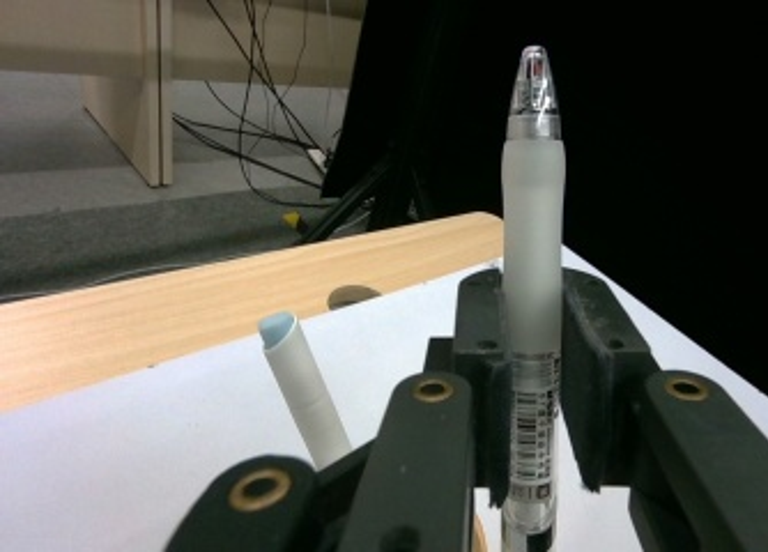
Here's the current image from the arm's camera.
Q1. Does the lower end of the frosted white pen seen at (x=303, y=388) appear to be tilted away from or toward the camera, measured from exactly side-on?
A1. Away from the camera.

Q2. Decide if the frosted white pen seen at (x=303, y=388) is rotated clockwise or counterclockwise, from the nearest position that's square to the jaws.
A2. Counterclockwise.

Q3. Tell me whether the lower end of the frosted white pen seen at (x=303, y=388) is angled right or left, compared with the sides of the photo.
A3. Right.

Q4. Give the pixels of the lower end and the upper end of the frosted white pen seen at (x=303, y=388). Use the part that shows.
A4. (x=335, y=461) and (x=271, y=316)

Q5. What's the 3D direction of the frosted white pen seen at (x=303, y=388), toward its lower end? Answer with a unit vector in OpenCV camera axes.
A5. (0.33, 0.92, 0.20)

